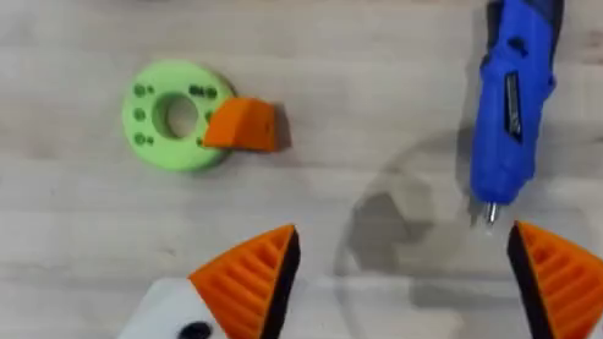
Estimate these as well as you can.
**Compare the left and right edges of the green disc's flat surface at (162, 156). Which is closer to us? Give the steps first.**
Normal (right, down, forward): [-0.27, -0.01, -0.96]
Result: right

